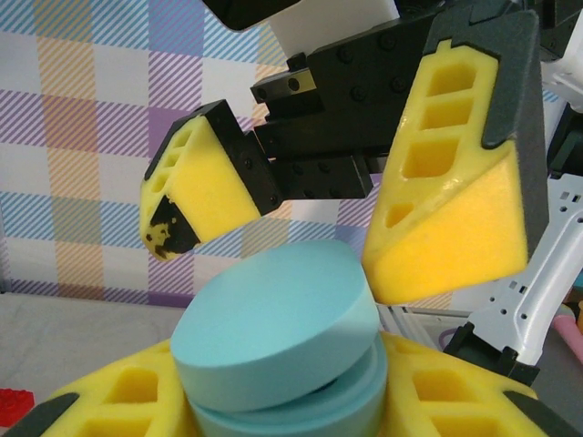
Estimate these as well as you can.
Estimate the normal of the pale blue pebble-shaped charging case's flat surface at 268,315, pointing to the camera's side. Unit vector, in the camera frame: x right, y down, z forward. x=-0.28, y=-0.94, z=-0.18
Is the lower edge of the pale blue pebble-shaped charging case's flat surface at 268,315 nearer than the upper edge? Yes.
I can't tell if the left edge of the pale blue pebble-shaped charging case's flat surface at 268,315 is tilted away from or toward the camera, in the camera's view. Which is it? Away.
